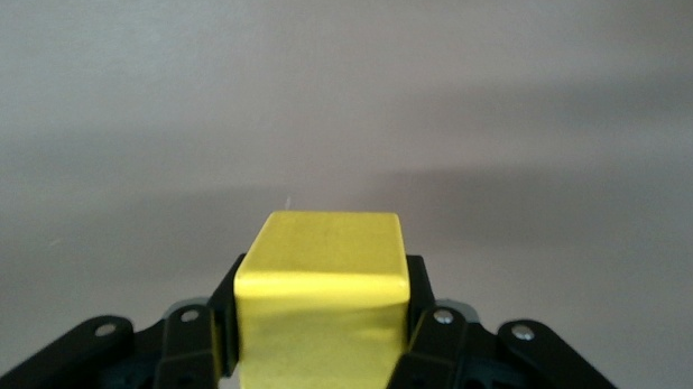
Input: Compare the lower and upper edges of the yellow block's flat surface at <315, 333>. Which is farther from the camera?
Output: the lower edge
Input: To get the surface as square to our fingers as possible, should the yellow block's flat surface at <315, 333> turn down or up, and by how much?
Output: turn it 6 degrees up
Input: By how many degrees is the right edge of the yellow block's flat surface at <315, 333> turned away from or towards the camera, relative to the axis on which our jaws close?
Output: 2 degrees towards the camera
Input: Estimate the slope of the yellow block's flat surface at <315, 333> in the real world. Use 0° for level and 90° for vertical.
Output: 3 degrees
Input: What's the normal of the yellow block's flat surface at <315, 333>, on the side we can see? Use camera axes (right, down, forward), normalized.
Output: [-0.05, 0.37, -0.93]
